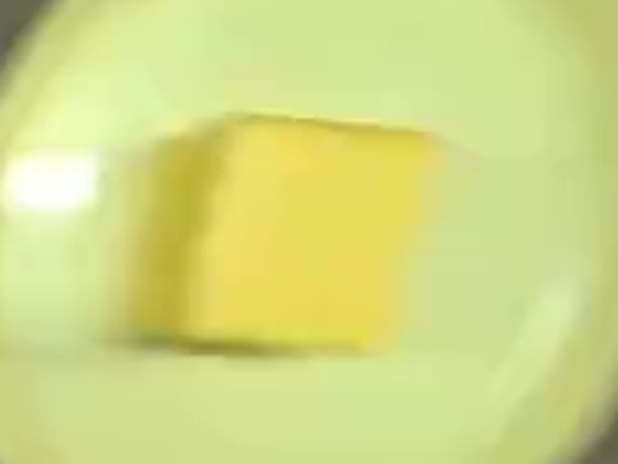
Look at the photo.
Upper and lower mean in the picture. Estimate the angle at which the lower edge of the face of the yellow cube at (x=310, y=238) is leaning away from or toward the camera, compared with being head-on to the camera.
0°.

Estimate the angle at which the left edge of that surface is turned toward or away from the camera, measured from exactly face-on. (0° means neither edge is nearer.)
Toward the camera by 23°.

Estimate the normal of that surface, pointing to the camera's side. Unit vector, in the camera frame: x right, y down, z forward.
[0.39, -0.01, -0.92]

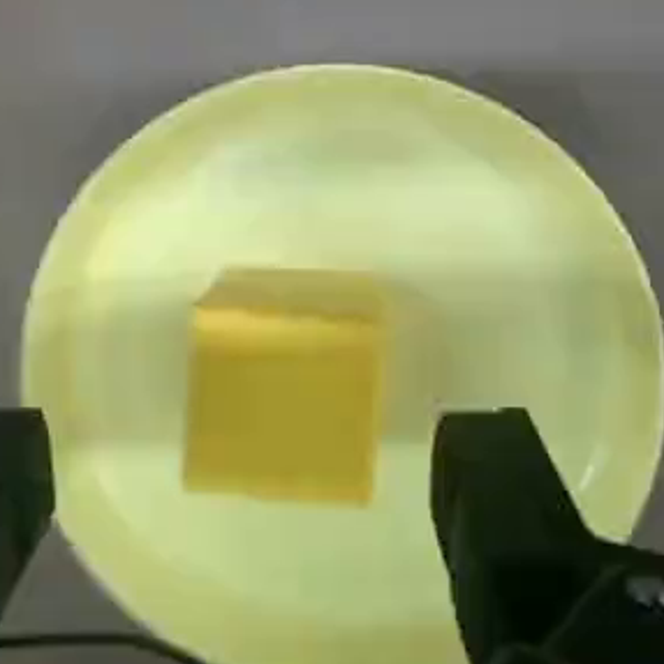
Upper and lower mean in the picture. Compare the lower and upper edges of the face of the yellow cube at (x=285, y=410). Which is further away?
The lower edge.

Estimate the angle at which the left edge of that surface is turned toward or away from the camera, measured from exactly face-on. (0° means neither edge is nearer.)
Away from the camera by 5°.

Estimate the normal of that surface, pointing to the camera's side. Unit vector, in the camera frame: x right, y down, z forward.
[-0.03, 0.20, -0.98]

